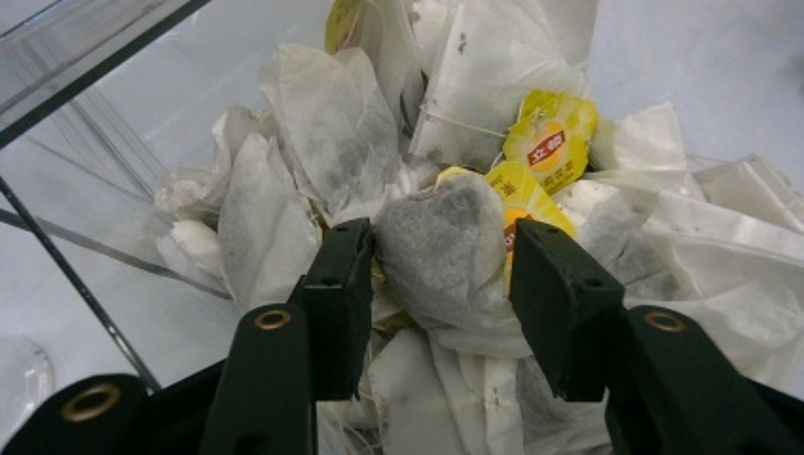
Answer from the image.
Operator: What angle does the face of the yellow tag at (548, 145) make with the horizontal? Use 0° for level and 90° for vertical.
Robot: 49 degrees
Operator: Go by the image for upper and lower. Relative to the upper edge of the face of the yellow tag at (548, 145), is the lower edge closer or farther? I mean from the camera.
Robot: farther
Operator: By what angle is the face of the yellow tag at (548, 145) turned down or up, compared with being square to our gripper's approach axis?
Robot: 7 degrees down
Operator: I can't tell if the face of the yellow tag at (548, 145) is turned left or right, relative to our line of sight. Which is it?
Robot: right
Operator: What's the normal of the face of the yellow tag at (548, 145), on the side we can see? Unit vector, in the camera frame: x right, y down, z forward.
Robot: (0.43, 0.37, -0.82)
